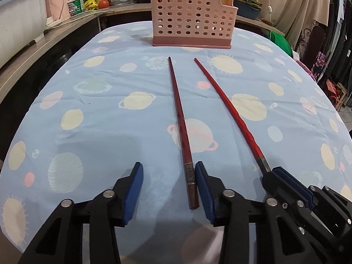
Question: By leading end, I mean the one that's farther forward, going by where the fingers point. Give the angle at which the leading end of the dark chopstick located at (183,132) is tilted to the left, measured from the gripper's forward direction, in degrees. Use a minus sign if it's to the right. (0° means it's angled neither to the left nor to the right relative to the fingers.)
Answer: 5

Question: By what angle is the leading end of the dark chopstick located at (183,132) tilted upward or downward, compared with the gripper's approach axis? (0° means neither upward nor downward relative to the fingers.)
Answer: 37 degrees upward

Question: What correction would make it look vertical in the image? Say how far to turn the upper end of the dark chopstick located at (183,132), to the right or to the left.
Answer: Turn it 10 degrees to the right

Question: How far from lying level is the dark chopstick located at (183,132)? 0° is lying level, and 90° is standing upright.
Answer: 1 degree

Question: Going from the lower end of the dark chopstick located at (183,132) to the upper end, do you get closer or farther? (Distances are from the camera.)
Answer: Farther

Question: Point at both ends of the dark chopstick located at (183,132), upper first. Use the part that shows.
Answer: (168,56) and (194,209)

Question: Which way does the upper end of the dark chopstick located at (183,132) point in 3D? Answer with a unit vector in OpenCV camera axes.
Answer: x=-0.11, y=-0.81, z=0.58

